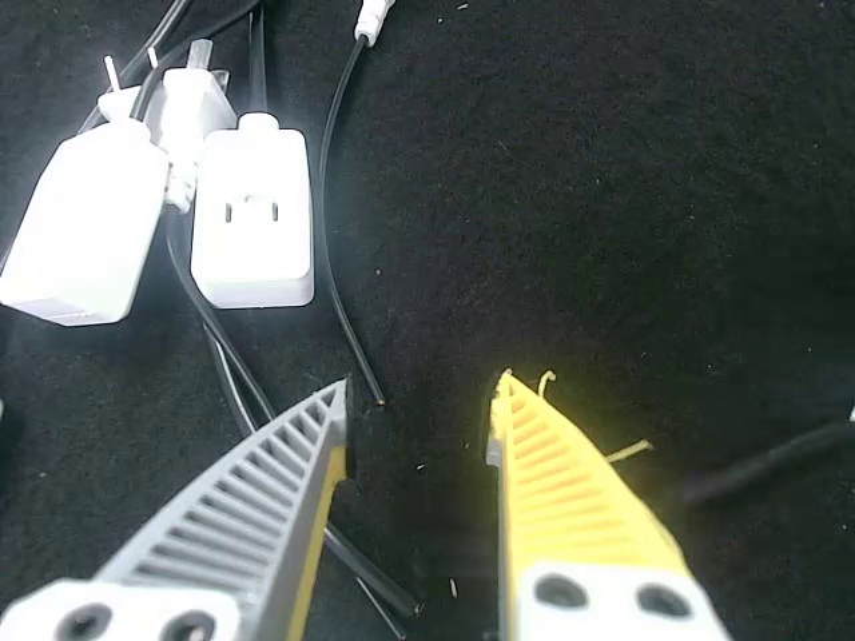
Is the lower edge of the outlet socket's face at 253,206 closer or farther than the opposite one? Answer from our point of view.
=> closer
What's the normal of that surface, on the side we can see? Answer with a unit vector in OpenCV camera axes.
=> x=0.08, y=-0.38, z=-0.92
